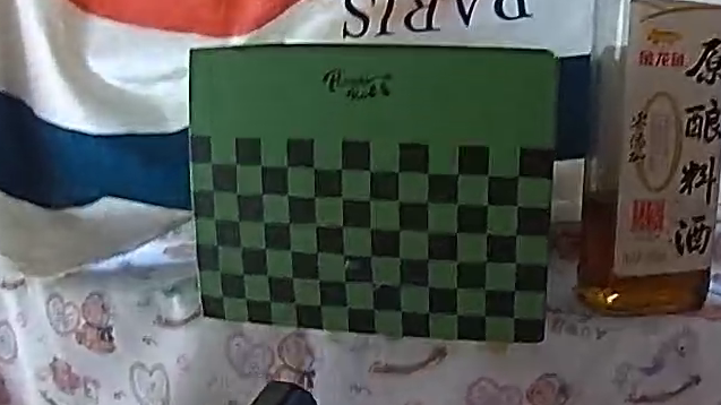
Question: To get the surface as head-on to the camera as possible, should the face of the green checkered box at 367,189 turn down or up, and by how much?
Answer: Turn it up by 14 deg.

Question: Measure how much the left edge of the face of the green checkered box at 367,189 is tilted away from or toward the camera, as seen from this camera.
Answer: Away from the camera by 14 deg.

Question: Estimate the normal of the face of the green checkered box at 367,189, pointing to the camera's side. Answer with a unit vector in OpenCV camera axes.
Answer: x=-0.24, y=0.25, z=-0.94

